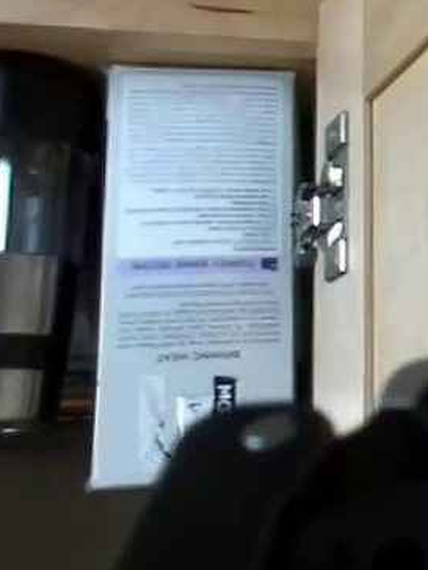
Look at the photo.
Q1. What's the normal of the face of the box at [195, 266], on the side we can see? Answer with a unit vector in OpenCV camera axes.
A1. [-0.03, -0.21, -0.98]

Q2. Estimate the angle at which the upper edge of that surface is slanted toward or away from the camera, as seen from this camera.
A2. away from the camera by 13 deg

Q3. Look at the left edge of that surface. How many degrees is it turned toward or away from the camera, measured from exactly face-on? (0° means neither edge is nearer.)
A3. away from the camera by 3 deg

